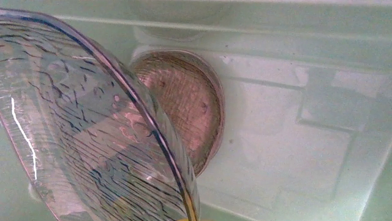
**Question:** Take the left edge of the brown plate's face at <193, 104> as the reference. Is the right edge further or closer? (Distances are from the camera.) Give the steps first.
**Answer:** Normal (right, down, forward): [-0.48, 0.15, -0.86]
Result: Closer

